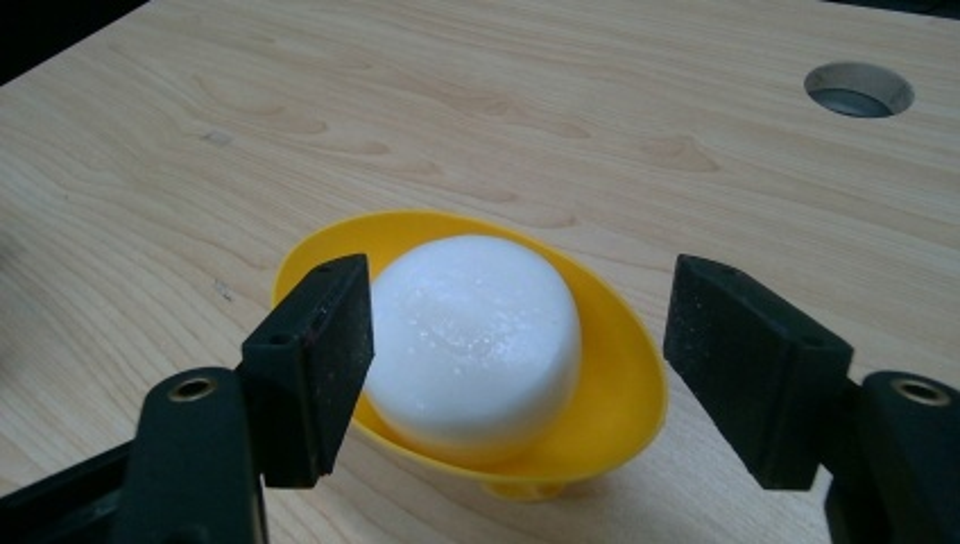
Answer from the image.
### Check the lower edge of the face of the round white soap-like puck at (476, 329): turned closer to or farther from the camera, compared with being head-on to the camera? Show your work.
Normal (right, down, forward): [-0.12, -0.59, -0.80]
Result: closer to the camera

